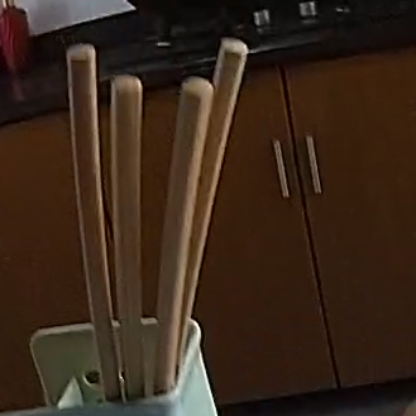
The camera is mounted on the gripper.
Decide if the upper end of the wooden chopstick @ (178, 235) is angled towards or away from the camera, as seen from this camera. Towards
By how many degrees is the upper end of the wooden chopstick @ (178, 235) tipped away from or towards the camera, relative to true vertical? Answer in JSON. {"direction": "towards", "degrees": 24}
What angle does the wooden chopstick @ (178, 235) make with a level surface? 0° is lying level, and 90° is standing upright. 62 degrees
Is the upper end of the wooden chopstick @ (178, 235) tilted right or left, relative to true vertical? Right
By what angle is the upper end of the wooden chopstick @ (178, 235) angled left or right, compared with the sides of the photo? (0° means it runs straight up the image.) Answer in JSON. {"direction": "right", "degrees": 6}
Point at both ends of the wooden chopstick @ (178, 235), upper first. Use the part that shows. (199, 77) and (164, 394)
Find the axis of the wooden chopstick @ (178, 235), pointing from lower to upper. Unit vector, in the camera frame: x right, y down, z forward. x=0.11, y=-0.79, z=-0.60
